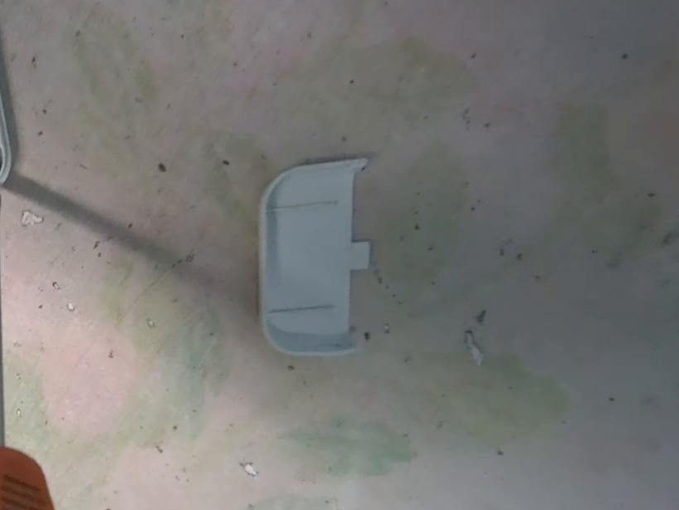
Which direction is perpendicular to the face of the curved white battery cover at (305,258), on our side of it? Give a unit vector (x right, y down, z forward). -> (0.43, 0.10, -0.90)
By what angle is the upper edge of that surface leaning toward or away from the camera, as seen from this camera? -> toward by 6°
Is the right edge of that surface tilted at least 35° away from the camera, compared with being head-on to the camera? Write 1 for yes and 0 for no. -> 0
